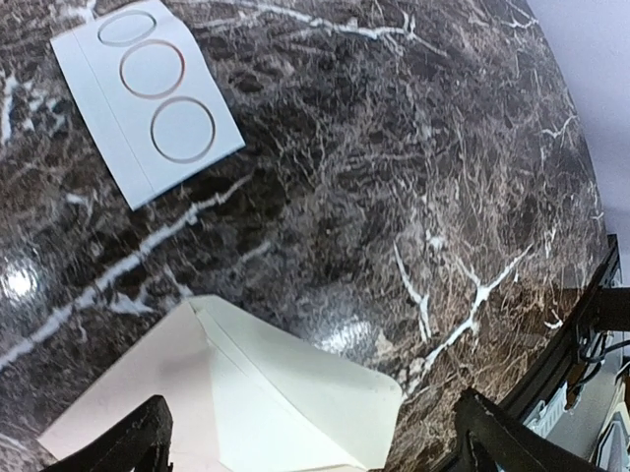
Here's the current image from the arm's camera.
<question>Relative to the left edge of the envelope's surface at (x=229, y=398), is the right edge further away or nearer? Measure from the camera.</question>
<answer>Further away</answer>
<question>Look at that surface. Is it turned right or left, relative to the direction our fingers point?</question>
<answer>Right</answer>
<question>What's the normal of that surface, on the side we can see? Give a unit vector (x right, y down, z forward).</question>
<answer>(0.44, -0.08, -0.90)</answer>
